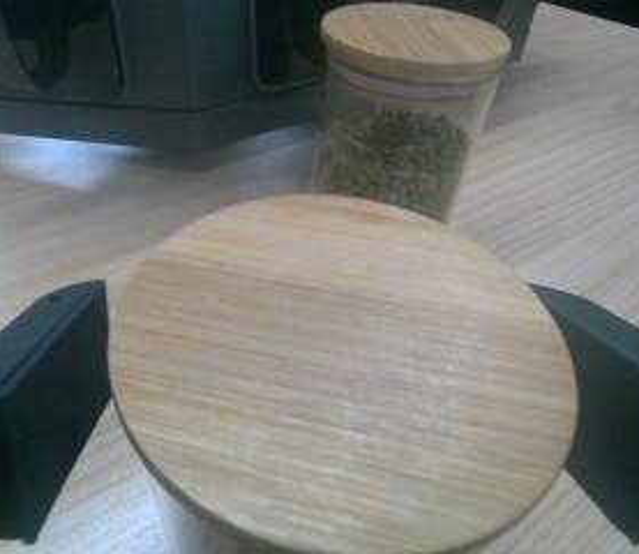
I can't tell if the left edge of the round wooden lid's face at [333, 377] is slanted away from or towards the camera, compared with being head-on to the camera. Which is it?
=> towards the camera
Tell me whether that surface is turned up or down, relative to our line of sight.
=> up
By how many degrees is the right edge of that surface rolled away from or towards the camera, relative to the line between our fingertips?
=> away from the camera by 2°
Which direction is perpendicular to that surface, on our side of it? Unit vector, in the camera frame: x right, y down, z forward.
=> (0.10, -0.72, -0.68)
